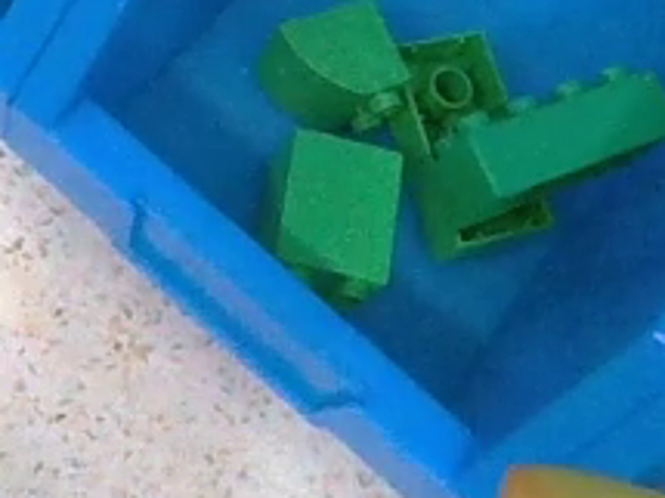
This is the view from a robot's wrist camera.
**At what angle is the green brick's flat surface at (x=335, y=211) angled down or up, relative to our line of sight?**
up by 16°

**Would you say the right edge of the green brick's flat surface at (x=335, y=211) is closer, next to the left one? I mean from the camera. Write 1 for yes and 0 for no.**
0

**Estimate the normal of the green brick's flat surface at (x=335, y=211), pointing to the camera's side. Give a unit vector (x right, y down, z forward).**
x=0.27, y=-0.24, z=-0.93

